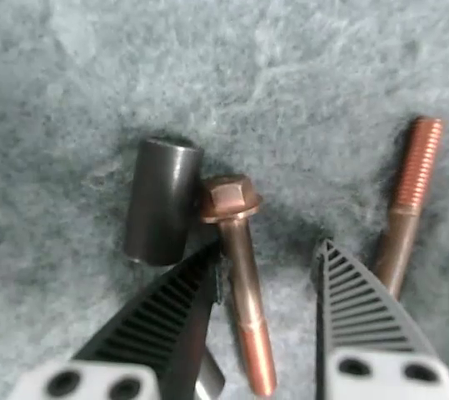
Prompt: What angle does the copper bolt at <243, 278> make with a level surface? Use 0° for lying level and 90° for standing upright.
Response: 6°.

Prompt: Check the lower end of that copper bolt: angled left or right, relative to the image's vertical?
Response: Right.

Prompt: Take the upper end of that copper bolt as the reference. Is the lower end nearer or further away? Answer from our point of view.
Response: Further away.

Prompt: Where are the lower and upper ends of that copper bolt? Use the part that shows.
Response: <264, 396> and <225, 175>

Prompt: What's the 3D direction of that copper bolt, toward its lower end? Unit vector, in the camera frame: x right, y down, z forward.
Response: x=0.17, y=0.95, z=0.27

